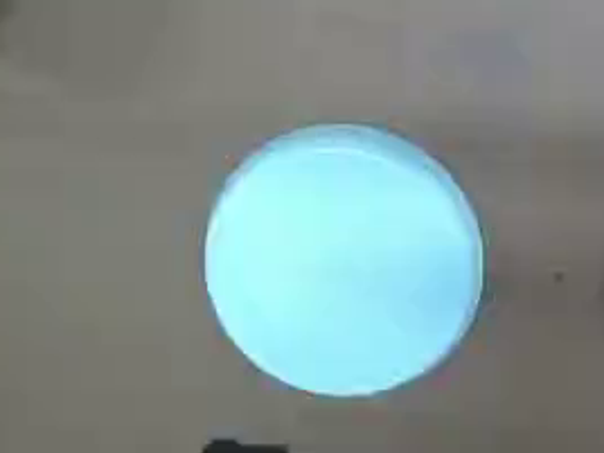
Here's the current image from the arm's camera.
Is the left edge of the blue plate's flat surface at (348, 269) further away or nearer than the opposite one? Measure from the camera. Further away
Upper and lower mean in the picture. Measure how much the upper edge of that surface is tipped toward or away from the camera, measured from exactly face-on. Toward by 16 degrees
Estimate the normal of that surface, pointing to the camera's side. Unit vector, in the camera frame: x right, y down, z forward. (-0.26, 0.22, -0.94)
